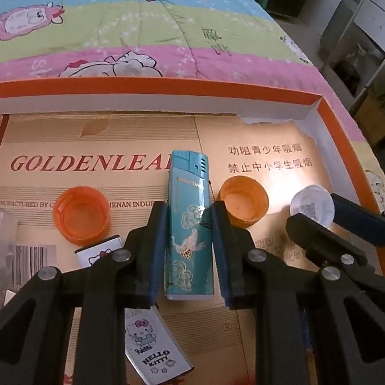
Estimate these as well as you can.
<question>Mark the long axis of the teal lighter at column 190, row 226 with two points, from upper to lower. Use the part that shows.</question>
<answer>column 190, row 150 and column 190, row 300</answer>
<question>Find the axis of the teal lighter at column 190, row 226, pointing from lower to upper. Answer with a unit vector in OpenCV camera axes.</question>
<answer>(-0.01, -0.91, 0.41)</answer>
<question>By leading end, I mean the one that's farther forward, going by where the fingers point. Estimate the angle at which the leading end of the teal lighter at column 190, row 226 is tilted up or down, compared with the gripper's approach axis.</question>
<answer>up by 40 degrees</answer>
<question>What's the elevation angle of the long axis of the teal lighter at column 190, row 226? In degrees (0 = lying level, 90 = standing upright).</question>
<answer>2 degrees</answer>
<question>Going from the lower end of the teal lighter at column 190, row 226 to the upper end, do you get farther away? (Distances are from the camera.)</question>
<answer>yes</answer>
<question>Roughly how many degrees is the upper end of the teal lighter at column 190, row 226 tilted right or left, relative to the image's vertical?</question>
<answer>0 degrees</answer>
